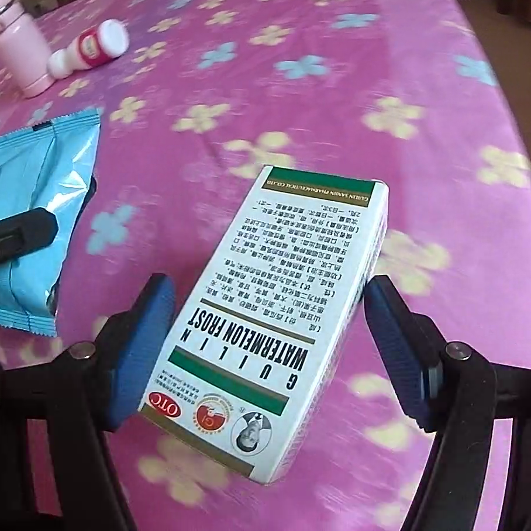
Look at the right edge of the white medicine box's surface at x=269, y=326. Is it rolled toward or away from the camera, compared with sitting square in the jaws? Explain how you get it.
Normal (right, down, forward): x=-0.27, y=-0.38, z=-0.88
Line between the fingertips: x=1.00, y=0.00, z=0.00
Result: toward
